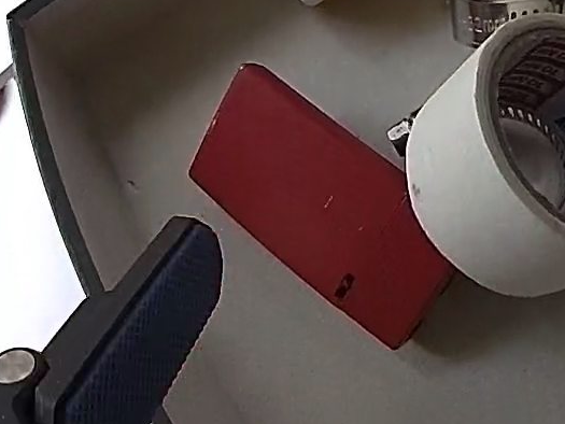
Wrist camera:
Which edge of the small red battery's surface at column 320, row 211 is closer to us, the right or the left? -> right
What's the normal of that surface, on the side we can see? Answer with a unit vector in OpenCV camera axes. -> x=-0.51, y=0.07, z=-0.86
